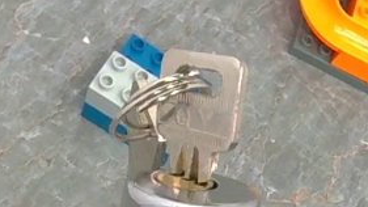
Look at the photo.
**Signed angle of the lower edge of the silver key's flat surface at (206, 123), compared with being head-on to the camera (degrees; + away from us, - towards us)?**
-6

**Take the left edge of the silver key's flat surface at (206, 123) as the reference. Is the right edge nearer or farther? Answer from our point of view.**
Nearer.

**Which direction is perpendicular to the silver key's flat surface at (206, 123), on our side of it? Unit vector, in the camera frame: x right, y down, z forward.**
x=-0.20, y=-0.13, z=-0.97

